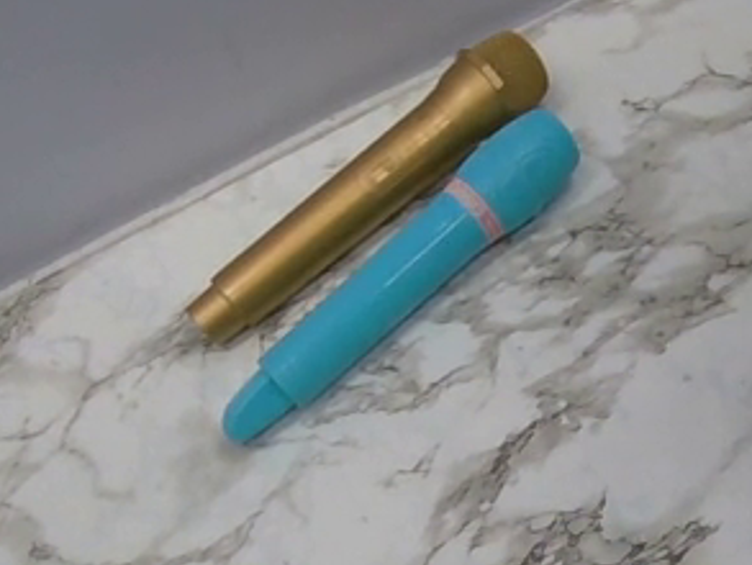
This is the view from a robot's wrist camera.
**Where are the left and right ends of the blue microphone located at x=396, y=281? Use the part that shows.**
x=228, y=436 and x=564, y=126

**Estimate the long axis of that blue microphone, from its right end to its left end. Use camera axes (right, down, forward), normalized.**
[-0.73, 0.68, -0.09]

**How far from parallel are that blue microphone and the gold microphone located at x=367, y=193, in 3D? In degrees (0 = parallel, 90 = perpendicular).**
2°

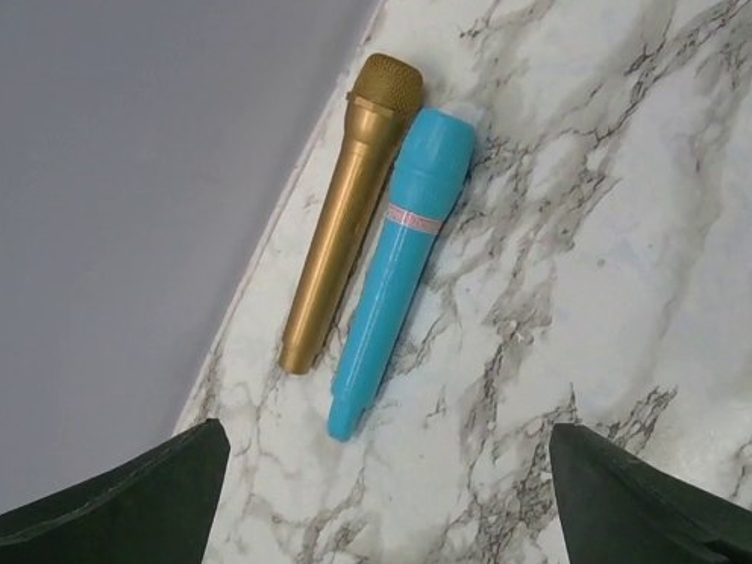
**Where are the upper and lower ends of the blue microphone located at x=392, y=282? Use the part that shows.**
x=450, y=115 and x=337, y=439

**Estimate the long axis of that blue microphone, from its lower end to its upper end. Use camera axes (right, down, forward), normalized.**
[0.32, -0.92, -0.23]

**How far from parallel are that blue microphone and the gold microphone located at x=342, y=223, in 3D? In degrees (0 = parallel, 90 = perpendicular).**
5°

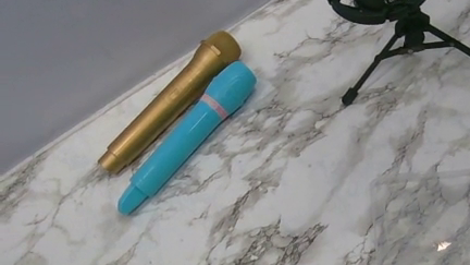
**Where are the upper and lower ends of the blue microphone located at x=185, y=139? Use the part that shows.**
x=248, y=68 and x=121, y=213

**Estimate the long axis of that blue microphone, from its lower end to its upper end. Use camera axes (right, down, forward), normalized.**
[0.65, -0.75, 0.12]

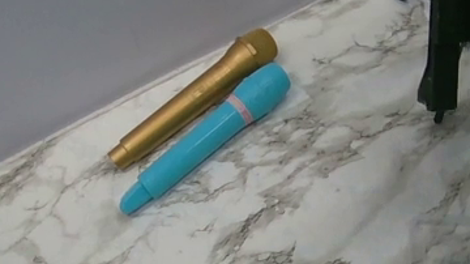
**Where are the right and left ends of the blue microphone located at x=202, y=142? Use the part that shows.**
x=286, y=73 and x=121, y=210

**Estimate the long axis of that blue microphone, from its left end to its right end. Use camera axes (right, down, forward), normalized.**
[0.77, -0.62, 0.17]

